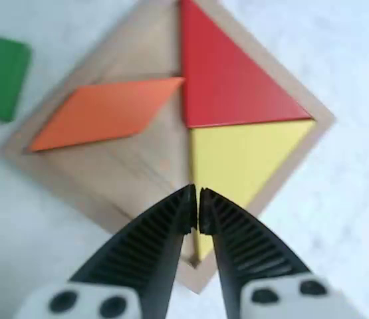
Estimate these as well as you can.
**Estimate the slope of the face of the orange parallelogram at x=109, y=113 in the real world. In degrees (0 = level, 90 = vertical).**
1°

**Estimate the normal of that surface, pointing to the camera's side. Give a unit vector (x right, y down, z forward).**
x=0.06, y=-0.02, z=-1.00

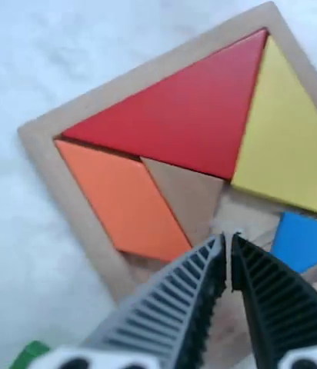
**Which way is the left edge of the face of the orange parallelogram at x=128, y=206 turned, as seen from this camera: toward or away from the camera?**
away

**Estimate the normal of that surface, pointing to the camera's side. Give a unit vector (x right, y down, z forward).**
x=-0.18, y=-0.07, z=-0.98

